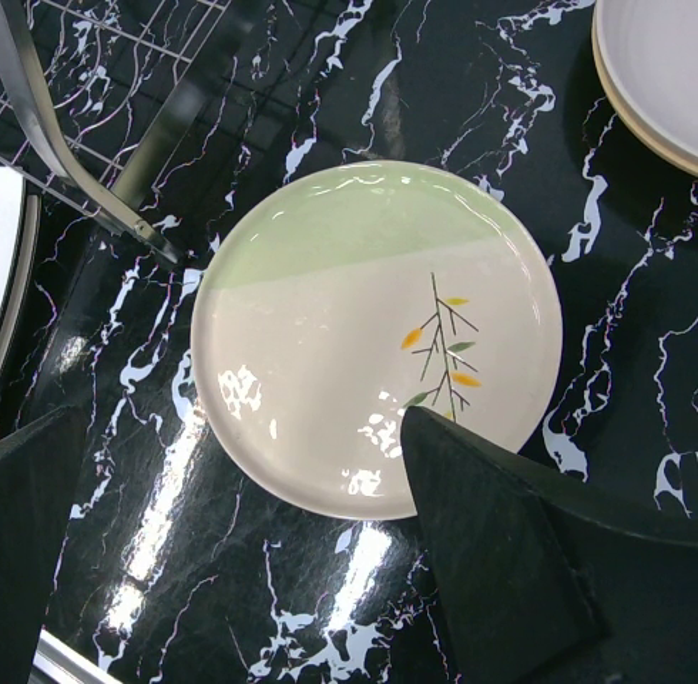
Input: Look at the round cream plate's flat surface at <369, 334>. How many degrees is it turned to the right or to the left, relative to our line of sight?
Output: to the left by 7°
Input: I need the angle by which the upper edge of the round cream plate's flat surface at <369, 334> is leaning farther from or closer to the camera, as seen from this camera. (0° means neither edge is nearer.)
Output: farther from the camera by 12°
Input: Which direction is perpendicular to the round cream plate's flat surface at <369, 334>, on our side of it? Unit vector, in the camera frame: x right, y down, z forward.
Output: (-0.16, -0.19, -0.97)
